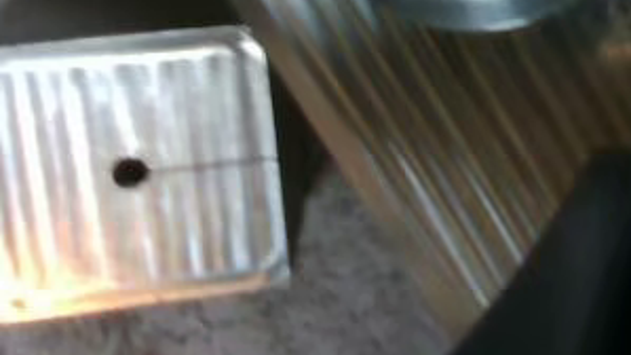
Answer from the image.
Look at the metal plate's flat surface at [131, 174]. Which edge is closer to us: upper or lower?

The upper edge

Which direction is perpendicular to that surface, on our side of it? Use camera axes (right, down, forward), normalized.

x=-0.03, y=0.38, z=-0.92

